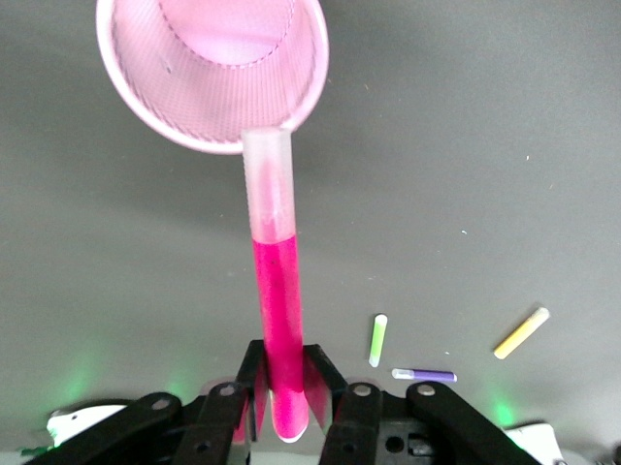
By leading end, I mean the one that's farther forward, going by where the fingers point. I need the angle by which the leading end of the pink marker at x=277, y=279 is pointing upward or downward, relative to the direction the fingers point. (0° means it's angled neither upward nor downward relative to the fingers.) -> down by 70°
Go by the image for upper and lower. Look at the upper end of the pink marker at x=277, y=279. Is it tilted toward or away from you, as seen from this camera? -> toward
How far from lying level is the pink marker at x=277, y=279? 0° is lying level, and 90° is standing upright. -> 21°
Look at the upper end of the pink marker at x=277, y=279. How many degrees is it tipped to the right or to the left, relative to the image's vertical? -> left by 5°
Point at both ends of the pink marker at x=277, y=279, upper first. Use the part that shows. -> x=263, y=128 and x=292, y=442
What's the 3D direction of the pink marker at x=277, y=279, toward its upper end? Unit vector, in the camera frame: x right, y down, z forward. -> x=-0.04, y=-0.91, z=-0.41
